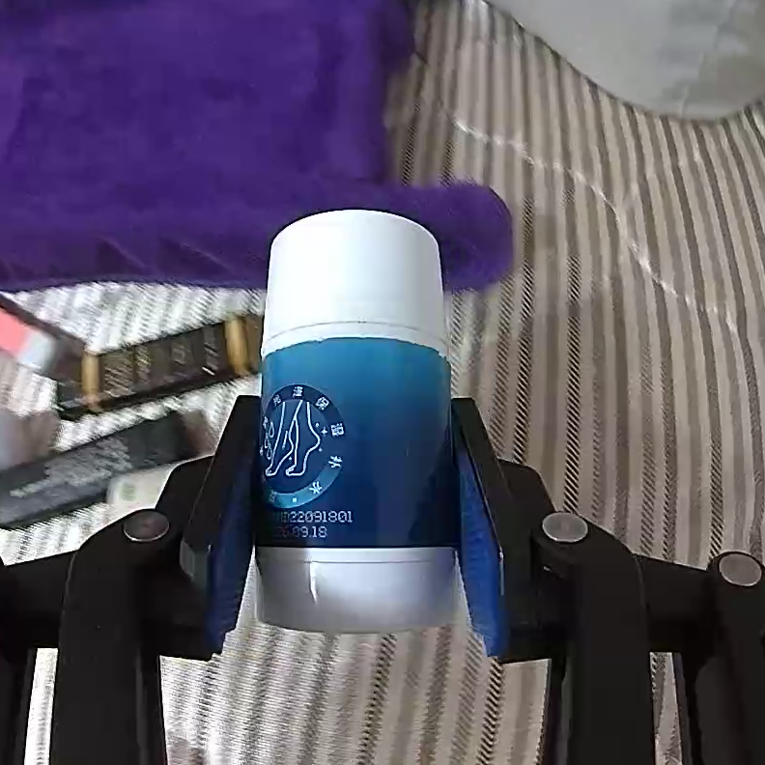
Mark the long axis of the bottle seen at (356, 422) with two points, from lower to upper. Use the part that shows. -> (358, 632) and (355, 211)
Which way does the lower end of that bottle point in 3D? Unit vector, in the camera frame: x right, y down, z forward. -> x=0.02, y=0.97, z=-0.24
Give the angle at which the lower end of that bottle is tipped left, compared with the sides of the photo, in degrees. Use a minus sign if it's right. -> 0
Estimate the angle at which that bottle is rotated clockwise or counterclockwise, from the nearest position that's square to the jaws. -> counterclockwise by 1 deg
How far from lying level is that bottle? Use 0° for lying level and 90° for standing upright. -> 8 deg
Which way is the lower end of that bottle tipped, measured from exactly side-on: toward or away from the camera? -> toward
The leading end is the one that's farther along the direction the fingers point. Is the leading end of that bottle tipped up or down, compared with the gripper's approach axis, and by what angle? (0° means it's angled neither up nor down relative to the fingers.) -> up by 50 deg
